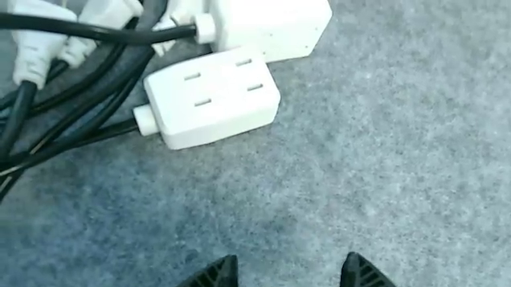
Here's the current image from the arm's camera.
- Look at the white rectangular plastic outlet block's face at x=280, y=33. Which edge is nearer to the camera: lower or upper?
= Upper.
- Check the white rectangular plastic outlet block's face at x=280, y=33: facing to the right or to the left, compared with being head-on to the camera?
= Right.
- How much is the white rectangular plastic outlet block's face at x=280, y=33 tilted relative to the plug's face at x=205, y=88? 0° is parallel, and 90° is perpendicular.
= 79°.
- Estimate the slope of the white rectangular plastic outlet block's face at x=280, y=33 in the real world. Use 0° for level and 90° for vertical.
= 82°.
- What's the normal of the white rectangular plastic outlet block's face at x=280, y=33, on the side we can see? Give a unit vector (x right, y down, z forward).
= (0.37, 0.83, -0.42)
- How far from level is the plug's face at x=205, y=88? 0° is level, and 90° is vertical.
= 4°.
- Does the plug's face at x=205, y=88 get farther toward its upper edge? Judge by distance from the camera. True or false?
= True.
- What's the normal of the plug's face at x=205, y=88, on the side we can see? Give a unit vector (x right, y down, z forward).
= (0.17, -0.32, -0.93)
